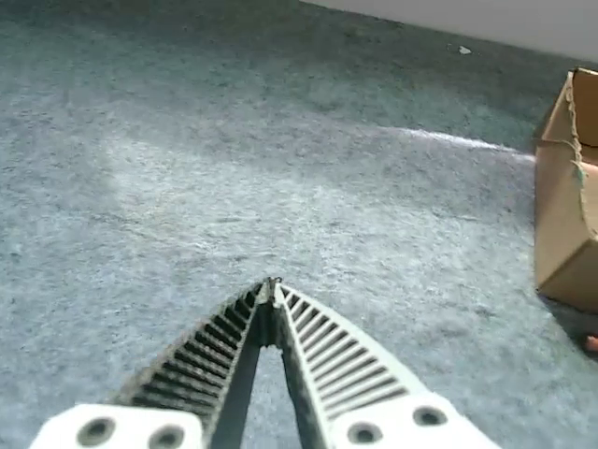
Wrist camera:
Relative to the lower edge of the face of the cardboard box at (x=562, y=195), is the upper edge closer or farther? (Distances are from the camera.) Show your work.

Normal (right, down, forward): (-0.94, -0.27, 0.18)
Result: farther

